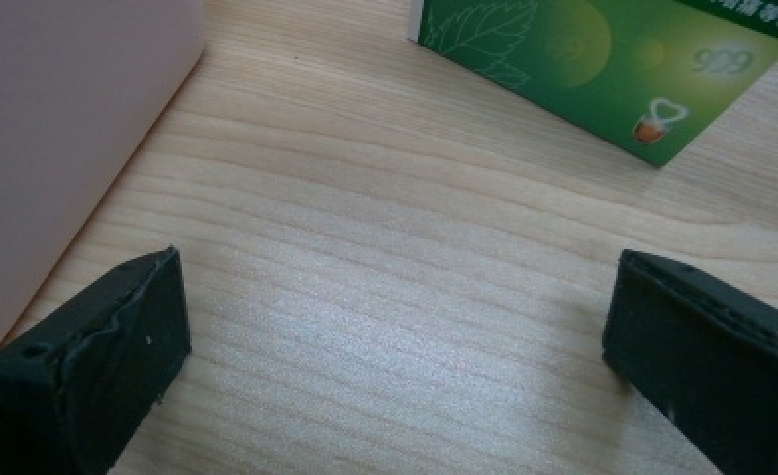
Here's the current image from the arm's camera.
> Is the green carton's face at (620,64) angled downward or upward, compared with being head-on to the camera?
downward
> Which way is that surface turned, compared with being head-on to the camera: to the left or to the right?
to the left
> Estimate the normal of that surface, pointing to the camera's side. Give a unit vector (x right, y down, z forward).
[-0.58, 0.69, -0.43]
